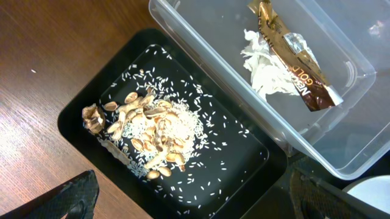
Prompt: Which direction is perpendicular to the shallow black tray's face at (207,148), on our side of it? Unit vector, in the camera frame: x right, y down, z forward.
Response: (0.05, 0.01, -1.00)

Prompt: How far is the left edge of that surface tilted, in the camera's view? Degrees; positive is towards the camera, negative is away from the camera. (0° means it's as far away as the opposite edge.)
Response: 6

